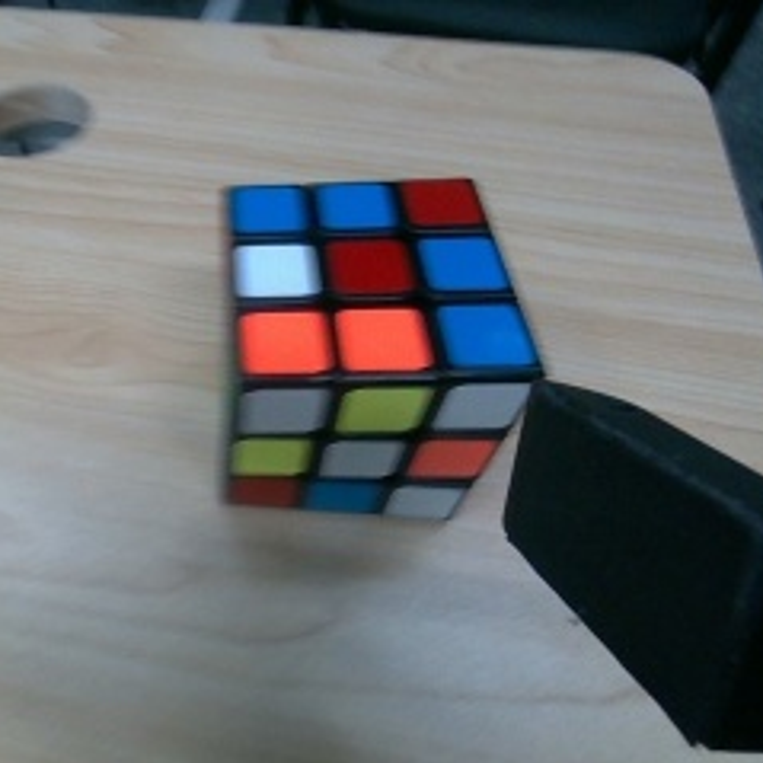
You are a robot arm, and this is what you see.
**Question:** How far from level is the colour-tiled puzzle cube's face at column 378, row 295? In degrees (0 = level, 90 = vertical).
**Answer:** 2 degrees

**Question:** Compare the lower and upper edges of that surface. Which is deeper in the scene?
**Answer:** the upper edge

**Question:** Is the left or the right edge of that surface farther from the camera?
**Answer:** the right edge

